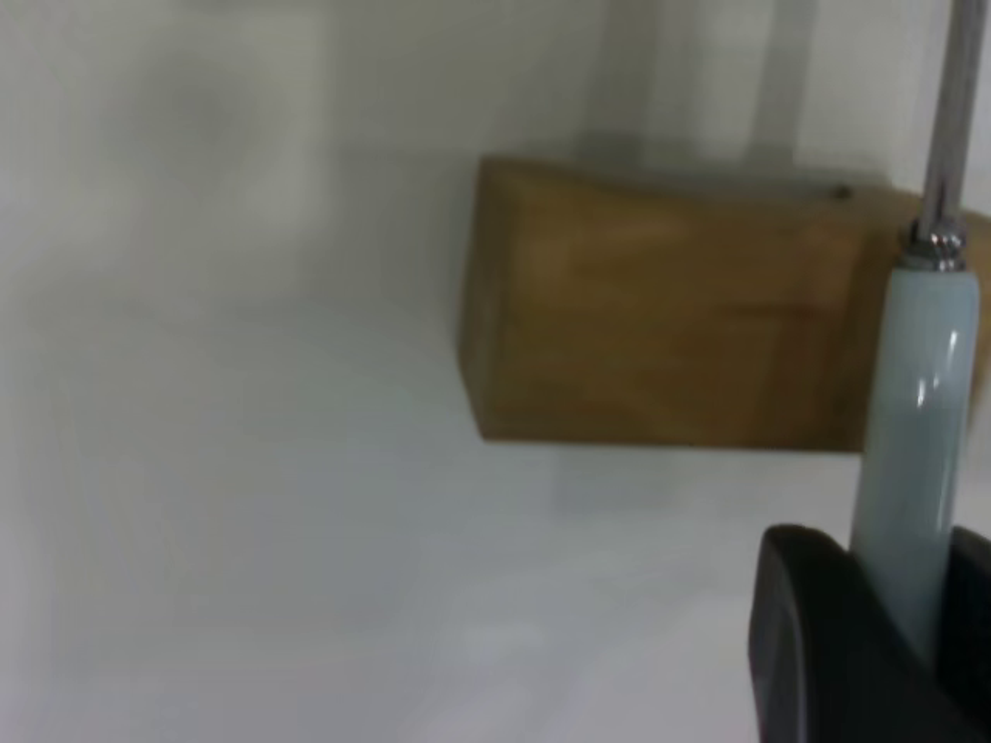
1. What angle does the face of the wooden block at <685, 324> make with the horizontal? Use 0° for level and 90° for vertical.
5°
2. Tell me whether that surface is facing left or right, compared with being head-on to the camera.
right
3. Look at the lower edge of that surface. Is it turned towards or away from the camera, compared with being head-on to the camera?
away
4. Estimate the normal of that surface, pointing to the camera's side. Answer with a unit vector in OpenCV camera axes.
(0.11, 0.27, -0.96)
